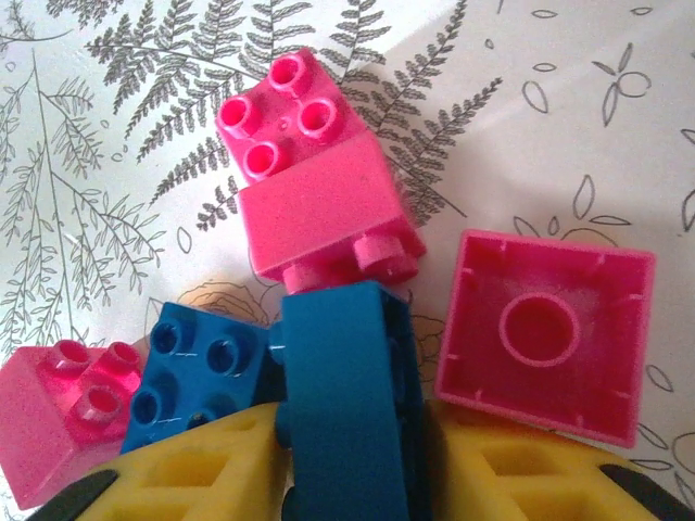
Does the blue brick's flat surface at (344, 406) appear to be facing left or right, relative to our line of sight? left
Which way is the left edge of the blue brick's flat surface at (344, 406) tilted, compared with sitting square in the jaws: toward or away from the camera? away
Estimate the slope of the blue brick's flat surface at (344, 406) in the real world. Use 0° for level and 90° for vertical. 6°
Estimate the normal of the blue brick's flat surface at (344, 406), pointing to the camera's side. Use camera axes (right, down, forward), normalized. x=-0.24, y=-0.27, z=-0.93
